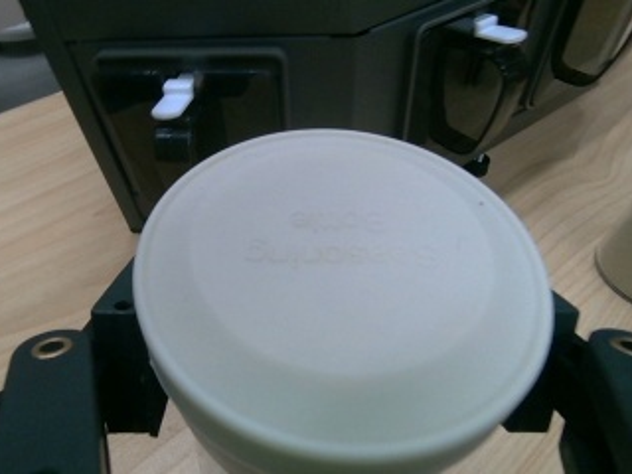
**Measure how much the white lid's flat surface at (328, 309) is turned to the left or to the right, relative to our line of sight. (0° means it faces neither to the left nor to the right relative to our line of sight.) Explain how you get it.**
Normal (right, down, forward): (0.09, -0.65, -0.75)
Result: 8° right

